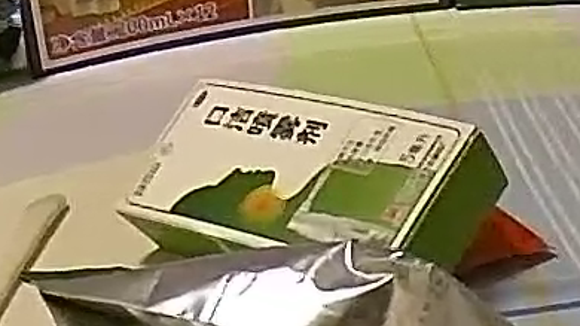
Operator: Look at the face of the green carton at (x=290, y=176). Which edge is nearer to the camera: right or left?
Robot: the right edge
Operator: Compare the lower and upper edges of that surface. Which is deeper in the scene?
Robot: the upper edge
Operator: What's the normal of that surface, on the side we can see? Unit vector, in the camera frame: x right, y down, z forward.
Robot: x=-0.47, y=-0.55, z=-0.69
